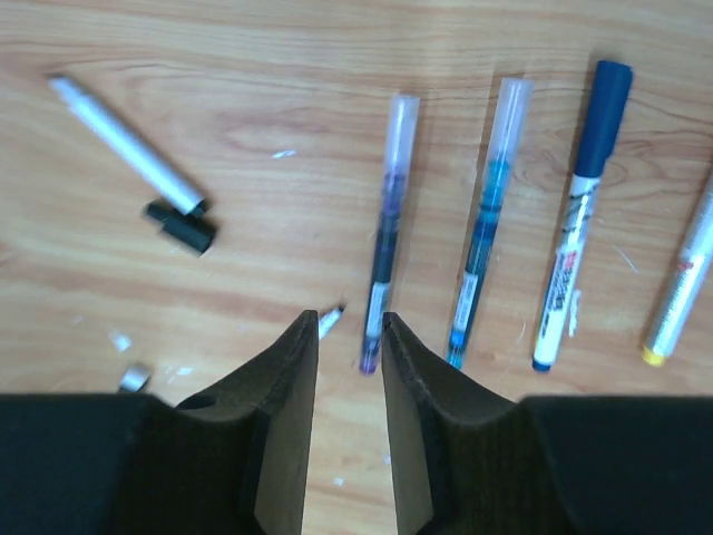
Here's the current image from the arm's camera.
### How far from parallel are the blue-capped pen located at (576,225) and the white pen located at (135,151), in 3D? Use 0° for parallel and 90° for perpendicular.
46°.

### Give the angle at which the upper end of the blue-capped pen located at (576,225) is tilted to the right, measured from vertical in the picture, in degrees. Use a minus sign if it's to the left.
14

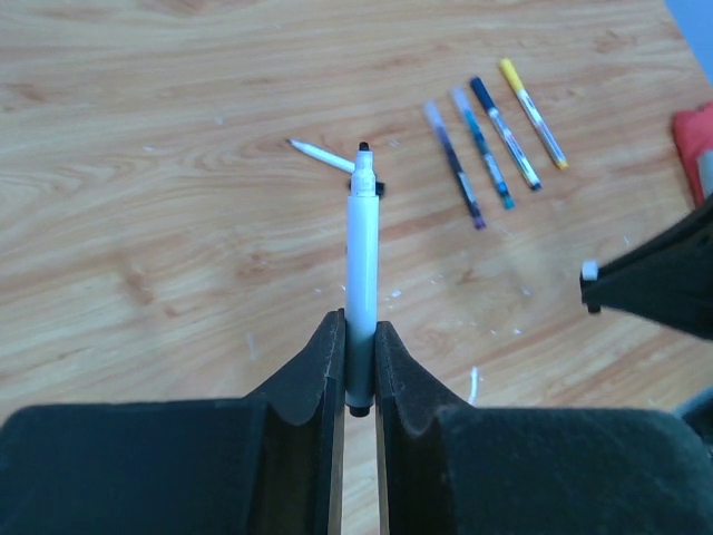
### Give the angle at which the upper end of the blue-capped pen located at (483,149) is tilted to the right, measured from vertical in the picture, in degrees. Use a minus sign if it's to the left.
-25

